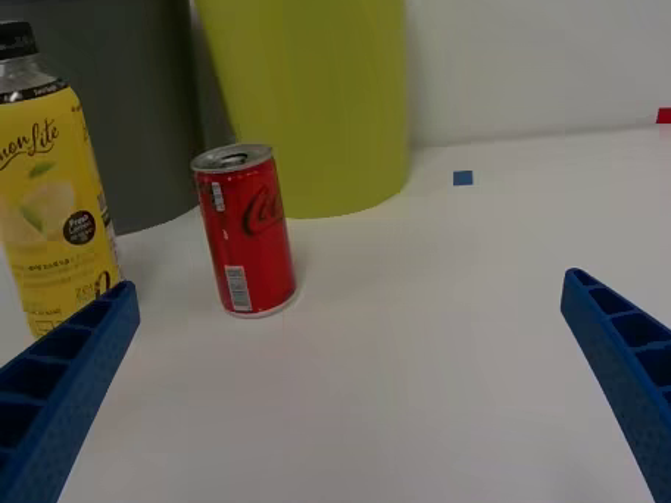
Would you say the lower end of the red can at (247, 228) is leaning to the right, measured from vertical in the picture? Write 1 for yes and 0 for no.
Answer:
1
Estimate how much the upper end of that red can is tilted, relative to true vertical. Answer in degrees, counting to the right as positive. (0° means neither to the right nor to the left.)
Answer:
0
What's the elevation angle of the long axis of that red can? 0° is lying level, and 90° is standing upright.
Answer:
89°.
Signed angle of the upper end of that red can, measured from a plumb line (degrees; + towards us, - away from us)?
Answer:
-1
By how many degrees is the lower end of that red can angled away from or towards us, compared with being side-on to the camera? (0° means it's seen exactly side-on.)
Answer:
24° away from us.
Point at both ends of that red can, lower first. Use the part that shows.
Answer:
(264, 314) and (231, 144)
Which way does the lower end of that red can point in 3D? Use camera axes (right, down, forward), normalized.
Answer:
(0.14, 0.88, 0.45)
